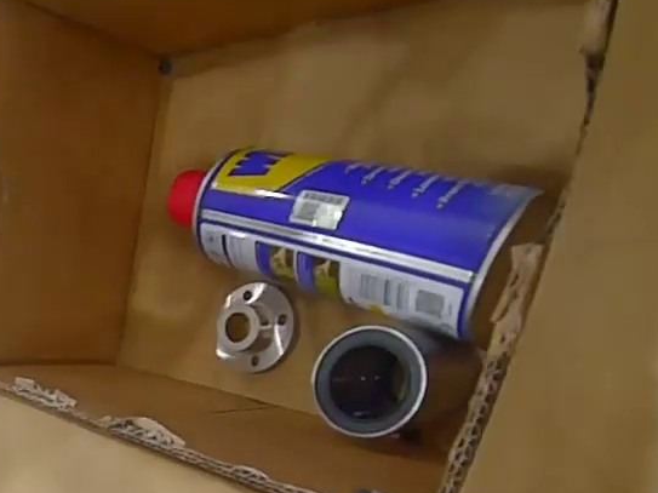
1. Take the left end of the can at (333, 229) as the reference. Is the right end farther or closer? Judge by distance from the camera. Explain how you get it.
Ends: right (522, 269); left (168, 198)
Axis, left to right (right, down, forward): [0.84, 0.24, -0.50]
Result: Closer.
